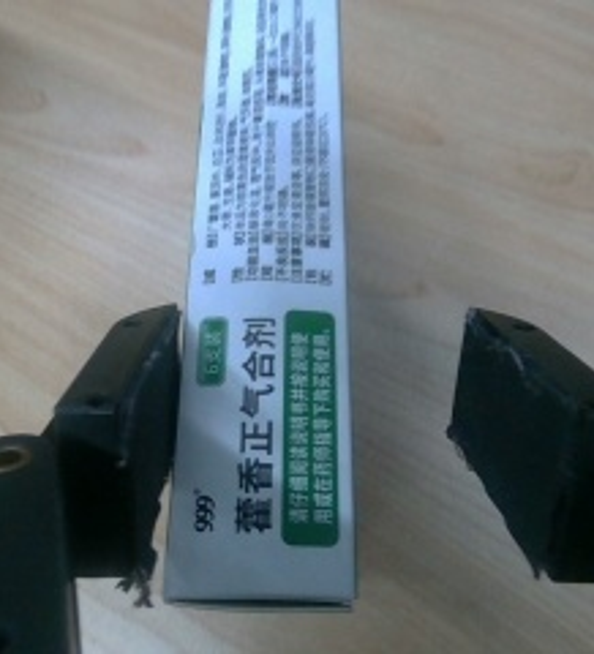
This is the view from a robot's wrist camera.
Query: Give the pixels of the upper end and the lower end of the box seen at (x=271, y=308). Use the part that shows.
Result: (x=273, y=2) and (x=268, y=606)
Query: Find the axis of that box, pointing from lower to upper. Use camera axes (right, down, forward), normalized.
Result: (-0.01, -0.93, 0.36)
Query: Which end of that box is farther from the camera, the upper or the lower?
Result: The upper end
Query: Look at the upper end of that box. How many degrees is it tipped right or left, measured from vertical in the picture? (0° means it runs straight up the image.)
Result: 1° right
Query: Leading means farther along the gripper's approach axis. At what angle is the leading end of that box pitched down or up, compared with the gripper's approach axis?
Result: 51° up
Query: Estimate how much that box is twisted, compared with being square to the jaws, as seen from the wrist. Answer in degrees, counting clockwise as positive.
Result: 1
